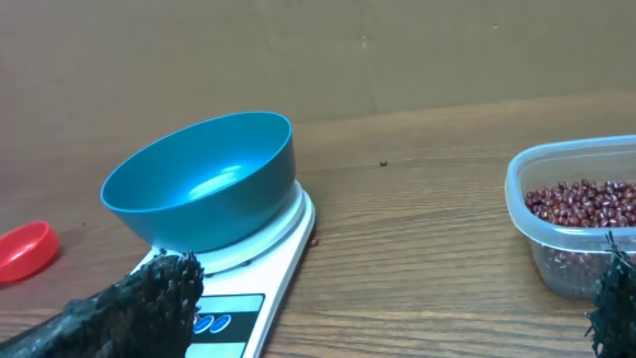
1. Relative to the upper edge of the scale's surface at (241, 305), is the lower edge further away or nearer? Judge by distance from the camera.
Nearer.
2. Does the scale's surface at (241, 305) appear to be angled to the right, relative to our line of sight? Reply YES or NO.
NO
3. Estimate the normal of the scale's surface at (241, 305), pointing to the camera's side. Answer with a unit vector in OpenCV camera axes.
[-0.27, -0.77, -0.57]
